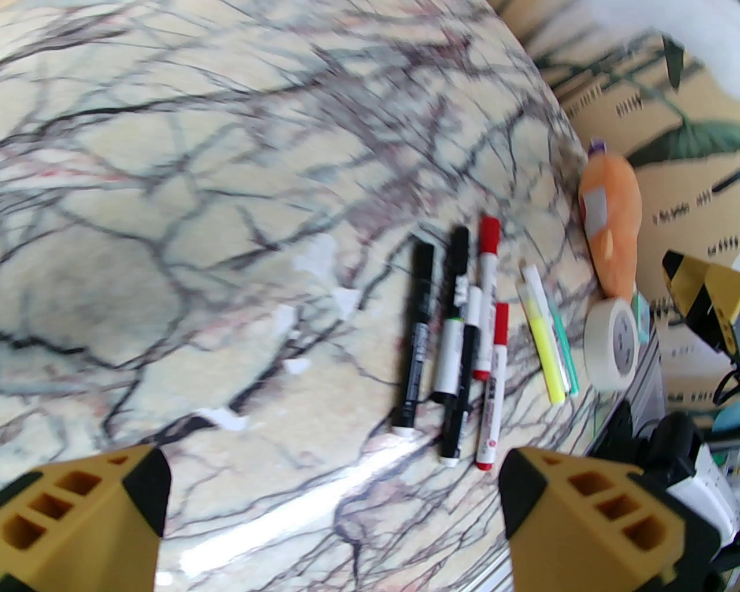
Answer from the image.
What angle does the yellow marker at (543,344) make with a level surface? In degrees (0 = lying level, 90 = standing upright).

1 degree

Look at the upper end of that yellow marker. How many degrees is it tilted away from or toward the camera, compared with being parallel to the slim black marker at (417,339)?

30 degrees toward the camera

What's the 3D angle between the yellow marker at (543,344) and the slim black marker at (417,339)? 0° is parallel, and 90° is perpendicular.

36 degrees

